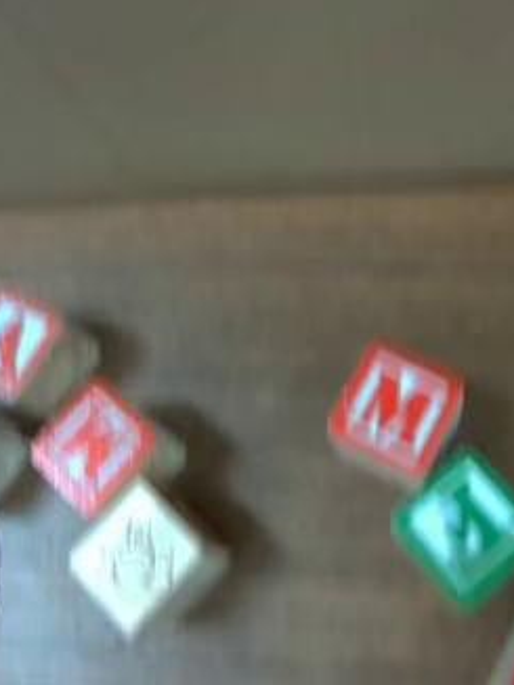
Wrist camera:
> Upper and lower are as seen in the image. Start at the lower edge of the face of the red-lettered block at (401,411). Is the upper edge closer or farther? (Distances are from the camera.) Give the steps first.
Normal (right, down, forward): x=-0.24, y=-0.31, z=-0.92
Result: Farther.
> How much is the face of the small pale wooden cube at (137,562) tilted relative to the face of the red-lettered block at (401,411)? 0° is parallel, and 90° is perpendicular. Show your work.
Normal (right, down, forward): x=-0.20, y=-0.30, z=-0.93
Other normal: x=-0.24, y=-0.31, z=-0.92
Result: 3°.
